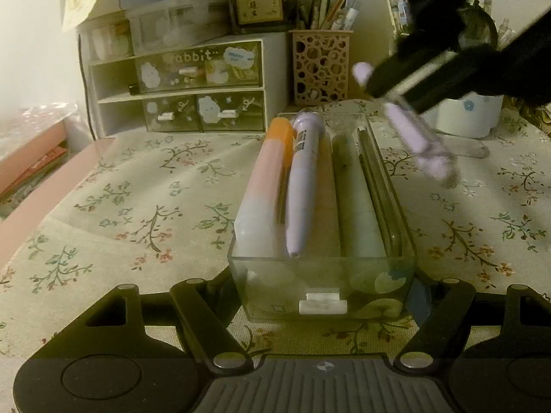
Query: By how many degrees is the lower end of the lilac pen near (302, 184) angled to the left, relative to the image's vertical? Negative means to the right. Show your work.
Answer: Ends: lower (294, 256); upper (311, 112)
Result: 7
